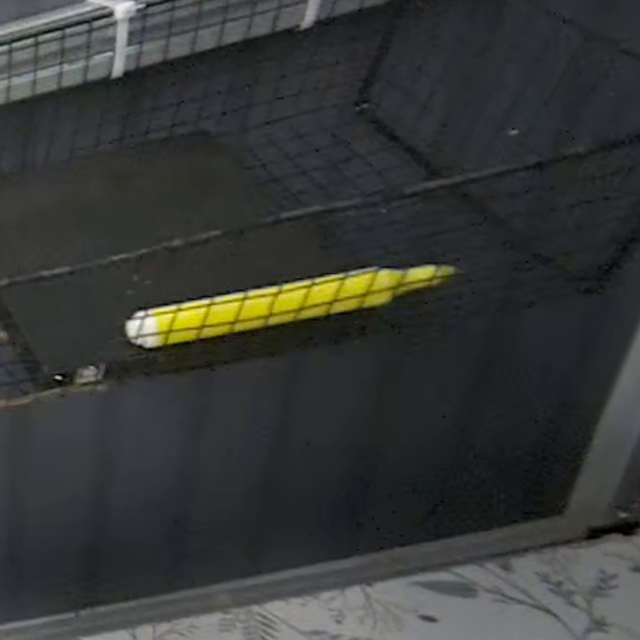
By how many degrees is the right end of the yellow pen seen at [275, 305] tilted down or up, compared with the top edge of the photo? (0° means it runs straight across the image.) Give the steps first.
Ends: right [455, 271]; left [125, 333]
Result: up by 11 degrees
